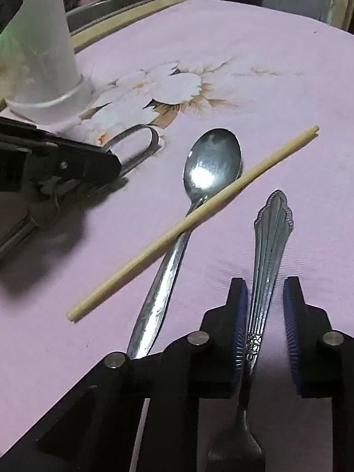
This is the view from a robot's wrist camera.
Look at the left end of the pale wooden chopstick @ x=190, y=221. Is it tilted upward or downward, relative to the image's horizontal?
Down
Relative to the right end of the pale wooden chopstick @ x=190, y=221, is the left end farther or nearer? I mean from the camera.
Nearer
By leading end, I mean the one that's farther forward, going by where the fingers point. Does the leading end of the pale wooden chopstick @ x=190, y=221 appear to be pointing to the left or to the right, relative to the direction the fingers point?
Right
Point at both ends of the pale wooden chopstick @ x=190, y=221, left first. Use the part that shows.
x=69, y=321 and x=318, y=127
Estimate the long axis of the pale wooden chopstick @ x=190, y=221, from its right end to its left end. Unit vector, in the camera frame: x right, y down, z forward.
x=-0.78, y=0.61, z=-0.14
